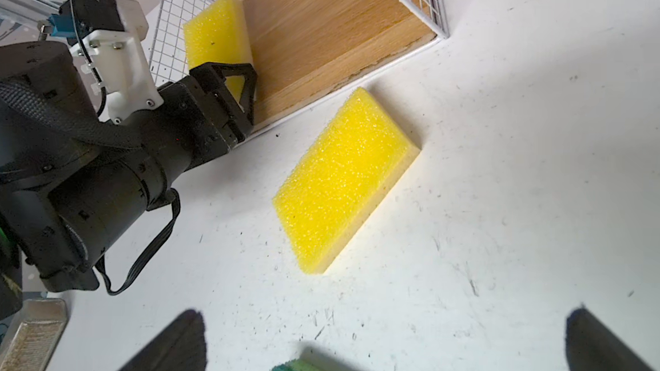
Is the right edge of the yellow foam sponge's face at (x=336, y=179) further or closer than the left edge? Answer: Closer
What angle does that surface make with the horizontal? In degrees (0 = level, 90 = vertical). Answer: 1 deg
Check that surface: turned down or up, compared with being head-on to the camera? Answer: Up
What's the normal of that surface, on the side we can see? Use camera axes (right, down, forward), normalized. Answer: x=-0.69, y=-0.16, z=-0.71
